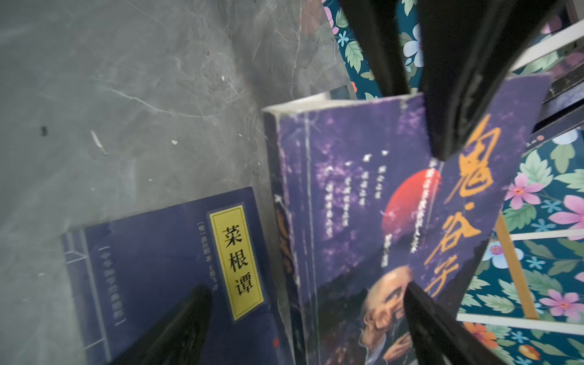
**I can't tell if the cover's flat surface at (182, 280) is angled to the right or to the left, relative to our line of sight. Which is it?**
to the right

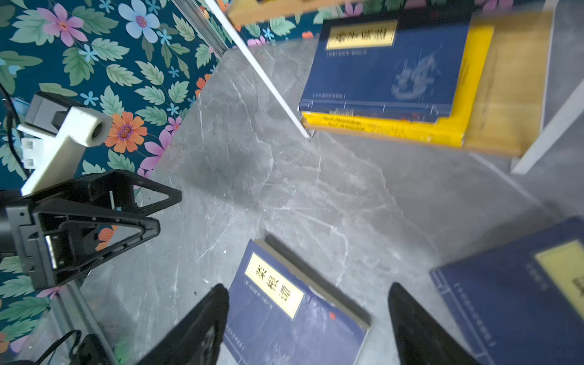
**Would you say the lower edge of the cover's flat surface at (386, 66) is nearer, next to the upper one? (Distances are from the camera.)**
yes

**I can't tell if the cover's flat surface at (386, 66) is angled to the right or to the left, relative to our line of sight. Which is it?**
to the left

